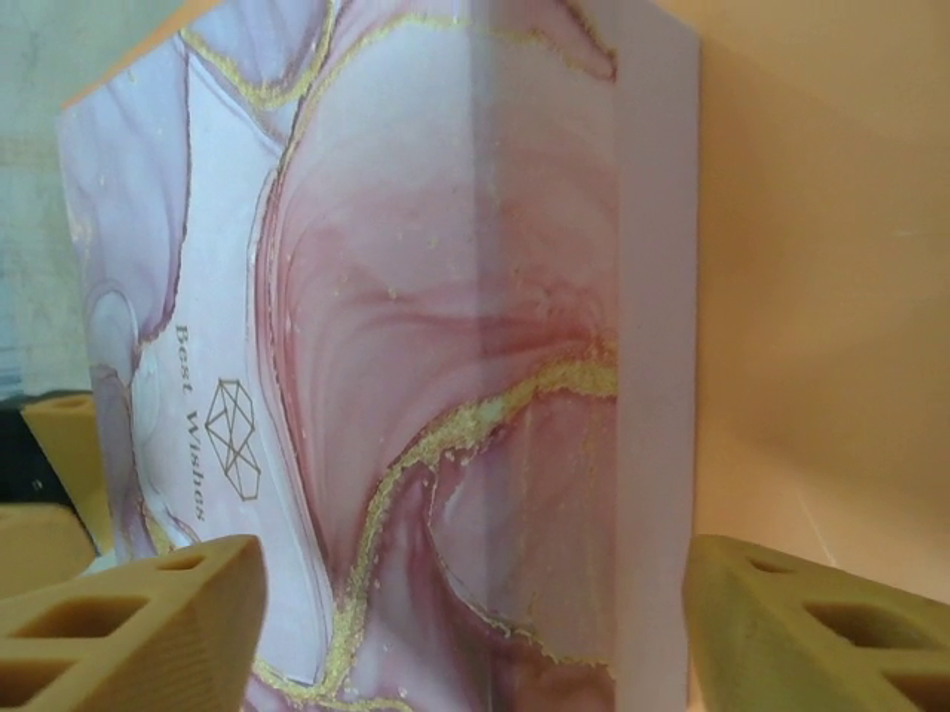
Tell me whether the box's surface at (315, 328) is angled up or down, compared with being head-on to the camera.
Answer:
Down.
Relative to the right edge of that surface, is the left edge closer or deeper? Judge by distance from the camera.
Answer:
Deeper.
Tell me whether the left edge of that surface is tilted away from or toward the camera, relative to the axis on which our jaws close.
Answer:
Away.
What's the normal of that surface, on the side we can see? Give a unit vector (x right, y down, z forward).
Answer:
[-0.66, 0.14, -0.74]
